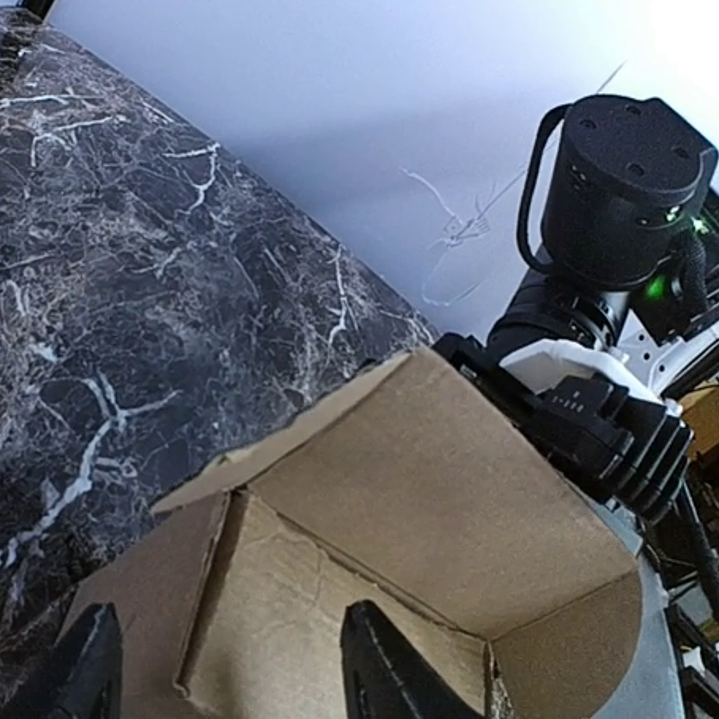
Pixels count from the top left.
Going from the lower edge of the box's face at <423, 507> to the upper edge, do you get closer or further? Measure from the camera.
Closer.
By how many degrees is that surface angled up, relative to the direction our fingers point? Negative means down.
-2
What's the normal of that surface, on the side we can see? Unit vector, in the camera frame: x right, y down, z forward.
(0.06, 0.47, -0.88)
